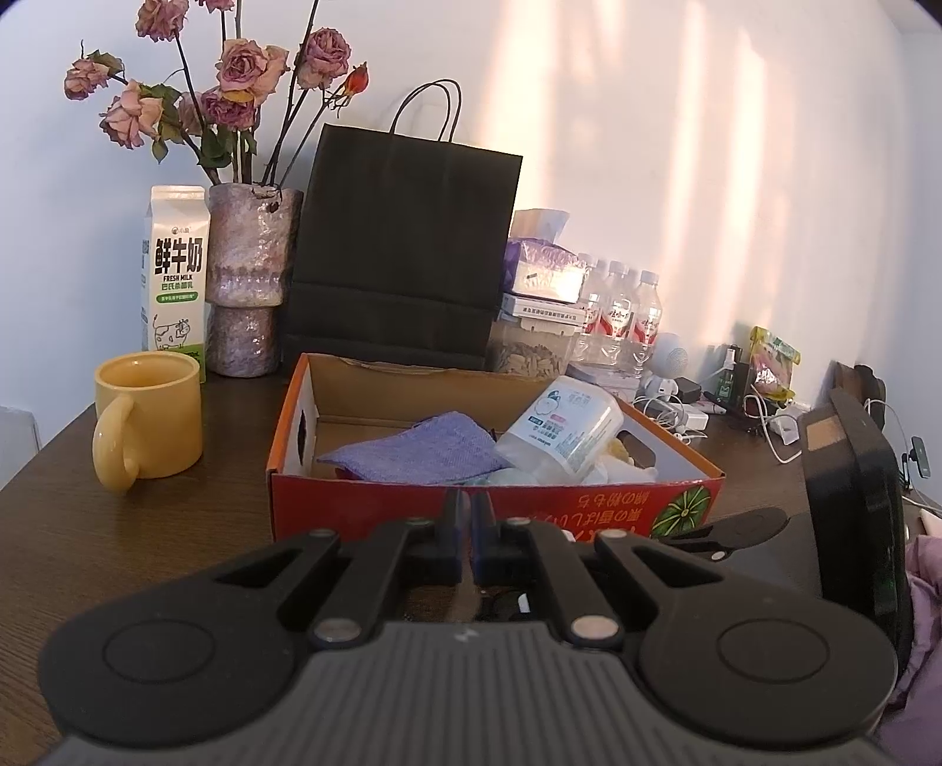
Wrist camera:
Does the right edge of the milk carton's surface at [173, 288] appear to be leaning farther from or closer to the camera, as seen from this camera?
farther from the camera
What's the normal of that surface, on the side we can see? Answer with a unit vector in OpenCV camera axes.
(0.76, 0.31, -0.57)
